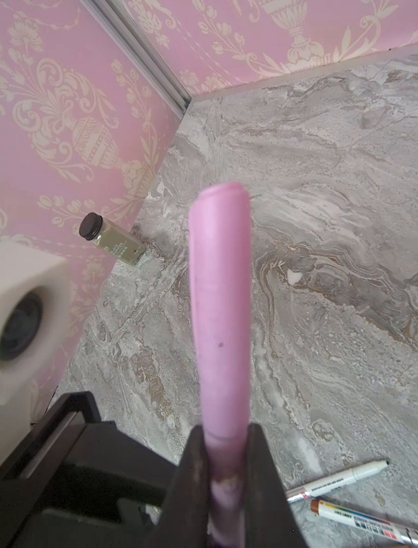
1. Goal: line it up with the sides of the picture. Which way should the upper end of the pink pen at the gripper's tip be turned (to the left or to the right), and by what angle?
turn it right by 1°
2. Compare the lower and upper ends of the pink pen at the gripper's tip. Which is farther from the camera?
lower
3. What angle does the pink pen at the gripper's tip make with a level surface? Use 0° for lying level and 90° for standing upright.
37°
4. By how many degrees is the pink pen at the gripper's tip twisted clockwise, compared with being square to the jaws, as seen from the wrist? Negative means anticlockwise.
-1
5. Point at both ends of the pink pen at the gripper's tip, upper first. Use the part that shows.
[218, 183] and [226, 546]
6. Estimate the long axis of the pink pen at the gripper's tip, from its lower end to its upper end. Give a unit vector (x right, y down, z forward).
[-0.03, -0.95, -0.31]
